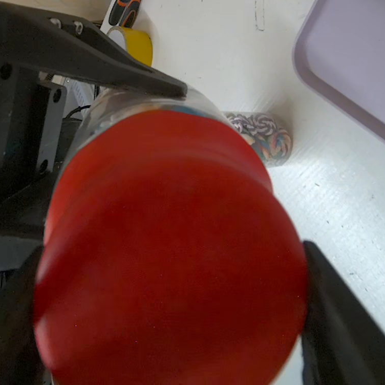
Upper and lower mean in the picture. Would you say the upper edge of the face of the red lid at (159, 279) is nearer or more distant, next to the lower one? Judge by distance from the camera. Nearer
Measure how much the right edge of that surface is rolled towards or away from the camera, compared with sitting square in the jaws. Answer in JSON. {"direction": "away", "degrees": 6}
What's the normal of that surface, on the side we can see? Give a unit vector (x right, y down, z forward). (0.19, 0.22, -0.96)
